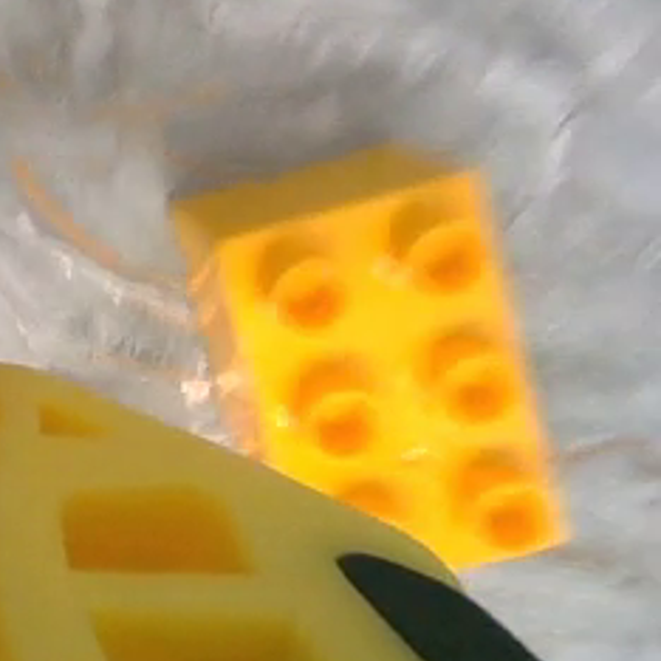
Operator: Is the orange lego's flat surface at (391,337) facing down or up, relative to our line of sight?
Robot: Down.
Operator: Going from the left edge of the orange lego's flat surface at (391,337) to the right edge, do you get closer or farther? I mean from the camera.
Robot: Farther.
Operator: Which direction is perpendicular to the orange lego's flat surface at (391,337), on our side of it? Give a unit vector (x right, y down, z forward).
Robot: (0.39, 0.32, -0.86)
